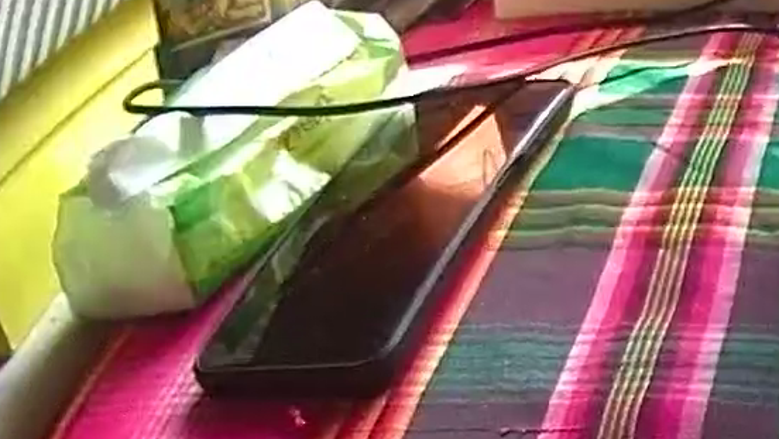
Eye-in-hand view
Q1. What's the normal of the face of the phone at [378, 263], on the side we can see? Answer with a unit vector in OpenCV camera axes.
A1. x=-0.32, y=-0.86, z=-0.39

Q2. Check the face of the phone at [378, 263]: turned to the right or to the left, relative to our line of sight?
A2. left

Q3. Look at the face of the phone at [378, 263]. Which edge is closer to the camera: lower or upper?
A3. lower

